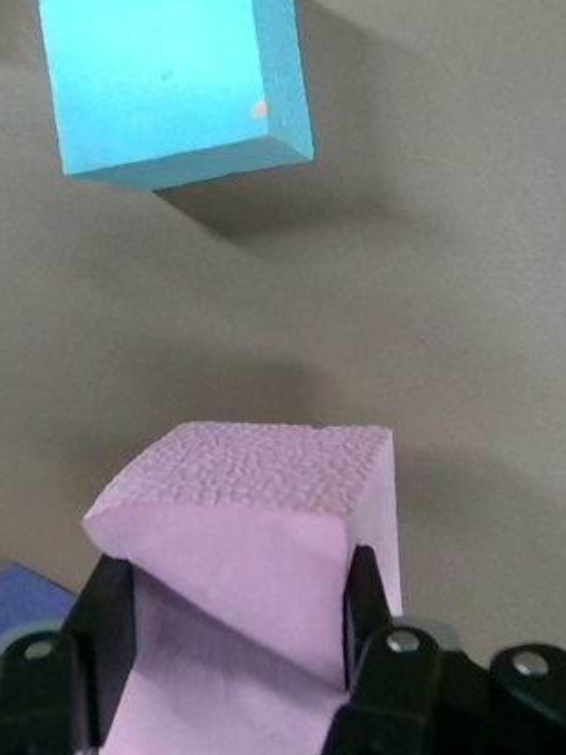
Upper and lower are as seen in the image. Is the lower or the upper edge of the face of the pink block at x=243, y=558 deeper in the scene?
lower
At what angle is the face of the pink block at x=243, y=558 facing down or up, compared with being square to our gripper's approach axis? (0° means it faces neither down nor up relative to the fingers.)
3° up
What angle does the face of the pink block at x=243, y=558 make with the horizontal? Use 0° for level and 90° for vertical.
3°
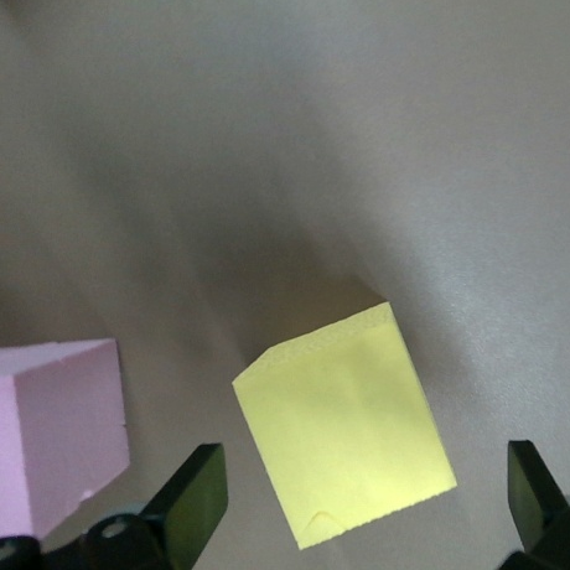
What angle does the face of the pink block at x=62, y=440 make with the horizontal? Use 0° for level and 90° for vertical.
89°
